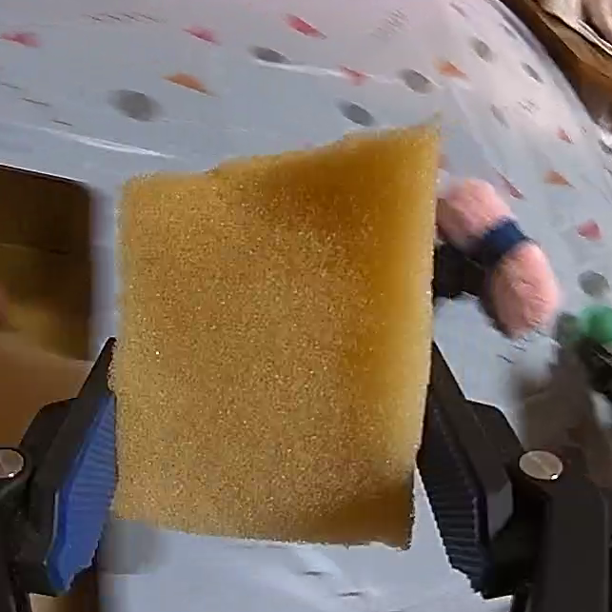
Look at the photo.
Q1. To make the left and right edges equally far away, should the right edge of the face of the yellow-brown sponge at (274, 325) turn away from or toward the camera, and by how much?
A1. turn it 11 degrees away from the camera

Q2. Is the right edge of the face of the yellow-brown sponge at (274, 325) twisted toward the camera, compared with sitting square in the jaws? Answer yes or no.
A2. yes

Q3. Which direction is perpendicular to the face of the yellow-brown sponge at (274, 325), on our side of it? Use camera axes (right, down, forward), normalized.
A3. (-0.14, 0.06, -0.99)

